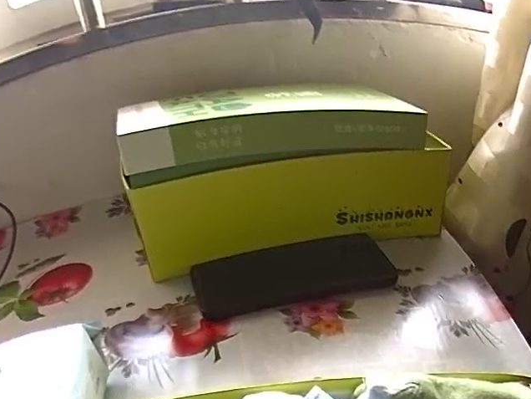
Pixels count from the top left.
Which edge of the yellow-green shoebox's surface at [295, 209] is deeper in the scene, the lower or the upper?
lower
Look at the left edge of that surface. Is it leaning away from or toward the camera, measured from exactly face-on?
toward
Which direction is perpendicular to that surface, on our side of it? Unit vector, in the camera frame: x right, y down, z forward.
(0.24, 0.43, -0.87)
